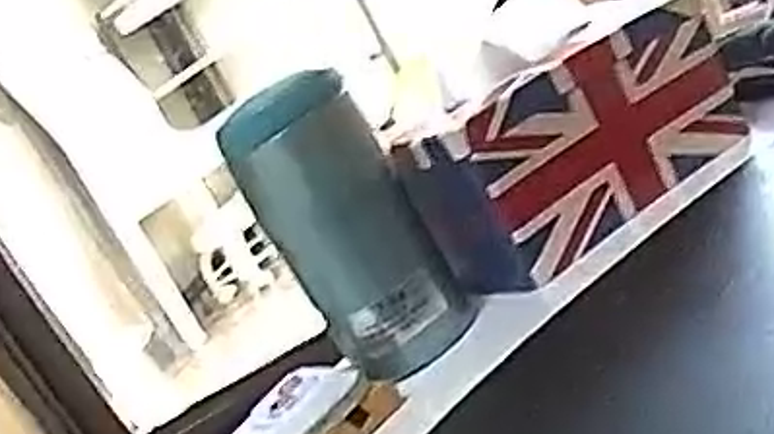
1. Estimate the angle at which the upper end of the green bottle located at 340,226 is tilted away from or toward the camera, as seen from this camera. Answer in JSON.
{"direction": "toward", "degrees": 9}
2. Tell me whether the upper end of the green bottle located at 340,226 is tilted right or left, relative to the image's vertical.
Left
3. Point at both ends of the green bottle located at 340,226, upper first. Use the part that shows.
257,89 and 427,365
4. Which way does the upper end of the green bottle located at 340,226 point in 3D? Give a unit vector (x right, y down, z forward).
x=-0.52, y=-0.84, z=-0.17
